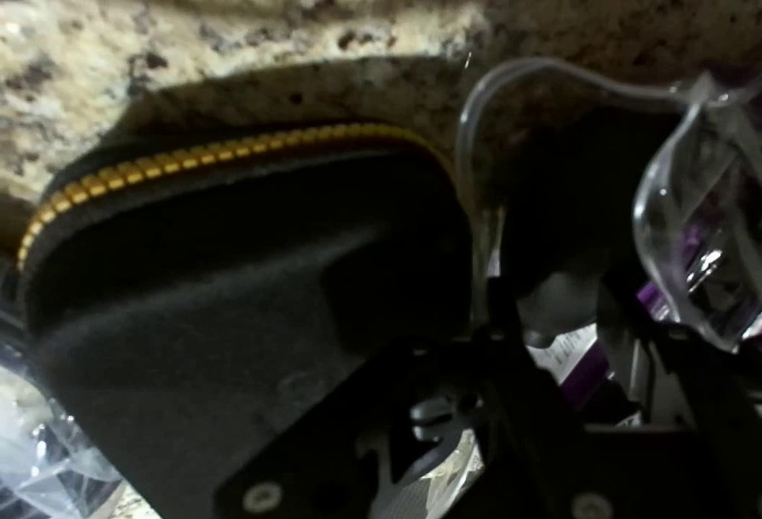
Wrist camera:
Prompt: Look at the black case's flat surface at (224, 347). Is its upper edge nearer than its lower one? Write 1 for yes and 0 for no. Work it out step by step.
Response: Normal (right, down, forward): x=0.26, y=0.57, z=-0.78
Result: 1

